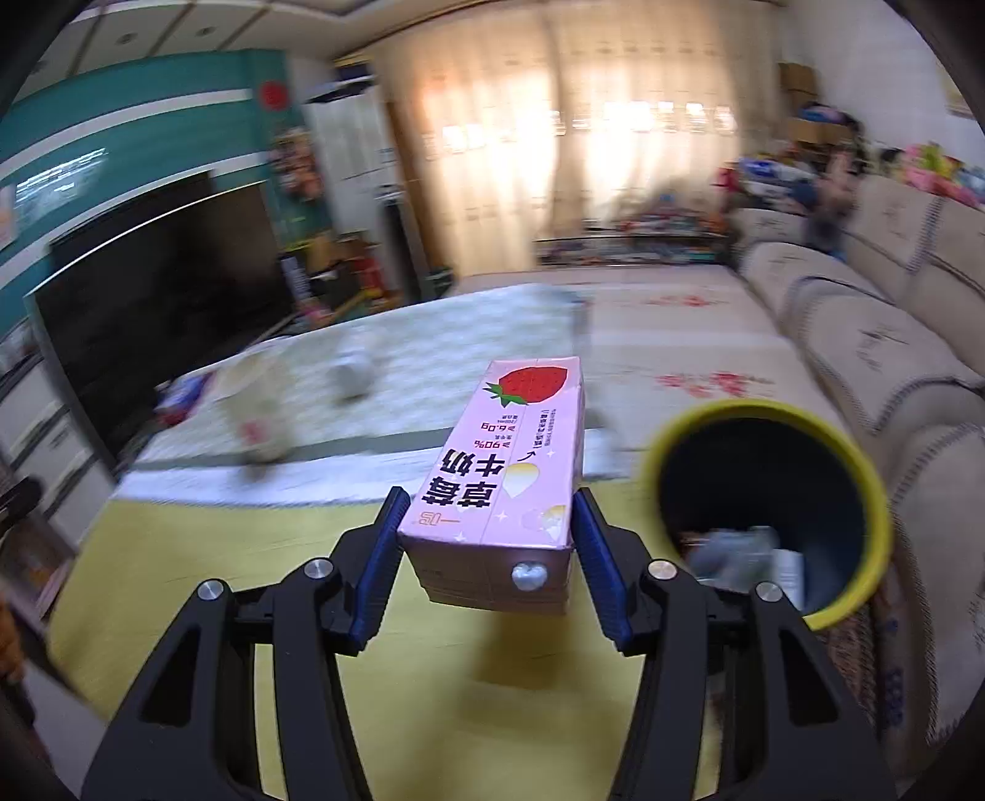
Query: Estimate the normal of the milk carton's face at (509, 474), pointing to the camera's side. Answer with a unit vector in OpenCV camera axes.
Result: x=-0.10, y=-0.86, z=-0.51
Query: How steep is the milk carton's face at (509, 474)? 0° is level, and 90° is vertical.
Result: 6 degrees
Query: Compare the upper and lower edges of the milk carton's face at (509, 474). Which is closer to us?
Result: lower
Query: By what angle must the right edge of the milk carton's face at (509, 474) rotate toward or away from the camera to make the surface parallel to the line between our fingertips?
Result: turn it 6 degrees away from the camera
